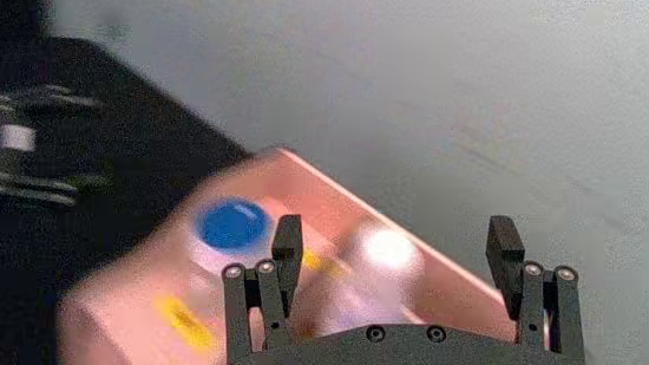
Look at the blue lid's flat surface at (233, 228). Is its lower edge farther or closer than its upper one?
closer
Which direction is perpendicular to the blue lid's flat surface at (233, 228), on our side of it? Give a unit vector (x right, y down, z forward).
x=0.13, y=-0.70, z=-0.70
